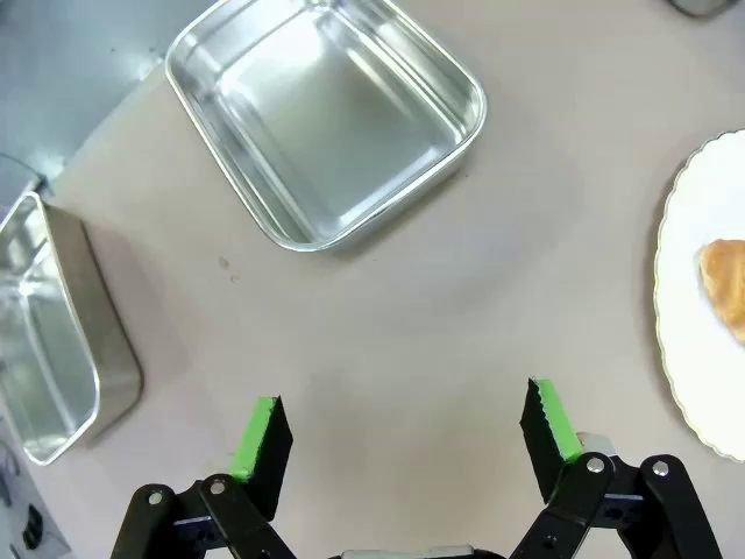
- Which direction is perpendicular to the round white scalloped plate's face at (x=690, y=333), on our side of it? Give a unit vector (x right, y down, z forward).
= (-0.08, -0.12, -0.99)
